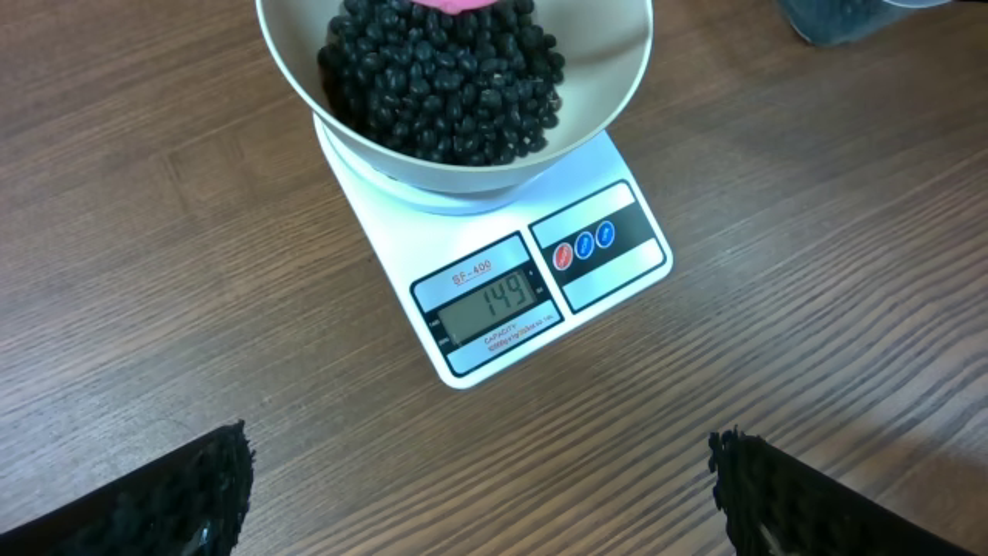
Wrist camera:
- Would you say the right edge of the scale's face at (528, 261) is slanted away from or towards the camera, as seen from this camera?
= away
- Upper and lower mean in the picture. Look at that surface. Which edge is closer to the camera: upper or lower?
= the lower edge
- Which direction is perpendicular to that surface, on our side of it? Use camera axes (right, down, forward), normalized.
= (0.18, -0.13, -0.97)
